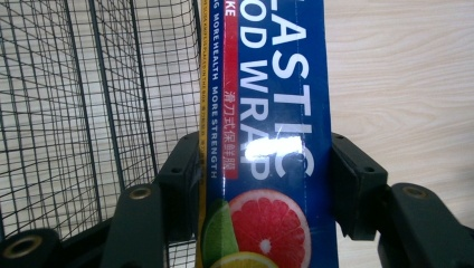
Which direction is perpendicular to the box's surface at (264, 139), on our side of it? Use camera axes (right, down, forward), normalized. (0.22, -0.16, -0.96)
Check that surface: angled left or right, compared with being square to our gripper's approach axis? Right
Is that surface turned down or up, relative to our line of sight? Up
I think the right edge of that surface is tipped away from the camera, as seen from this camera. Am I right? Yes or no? Yes
